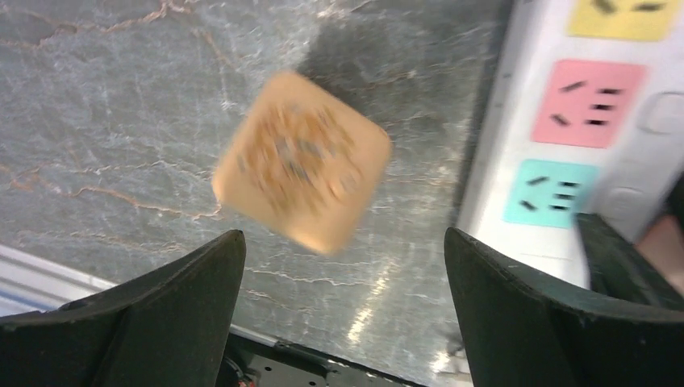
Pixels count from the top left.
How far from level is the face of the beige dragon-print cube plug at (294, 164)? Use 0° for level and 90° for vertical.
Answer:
32 degrees
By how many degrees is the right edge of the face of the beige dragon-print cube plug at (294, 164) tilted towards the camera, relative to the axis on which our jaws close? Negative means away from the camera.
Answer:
-7
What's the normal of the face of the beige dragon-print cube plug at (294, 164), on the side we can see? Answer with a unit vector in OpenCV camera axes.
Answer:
(0.11, 0.03, -0.99)
